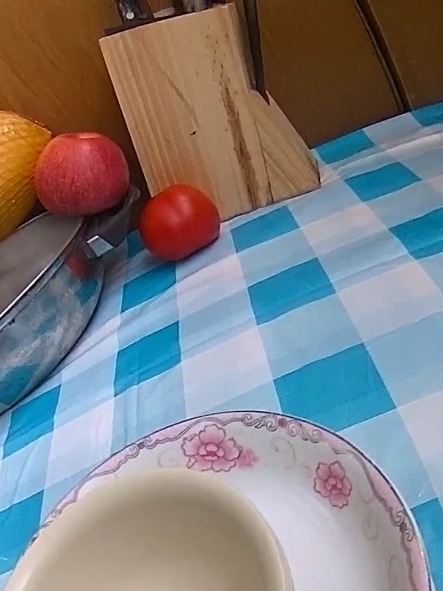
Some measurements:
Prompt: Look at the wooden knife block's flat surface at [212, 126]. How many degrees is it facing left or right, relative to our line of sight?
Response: 7° left

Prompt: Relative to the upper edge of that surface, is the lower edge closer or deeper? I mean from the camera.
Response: deeper

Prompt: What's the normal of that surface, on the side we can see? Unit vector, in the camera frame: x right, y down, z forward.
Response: x=-0.10, y=0.56, z=-0.82

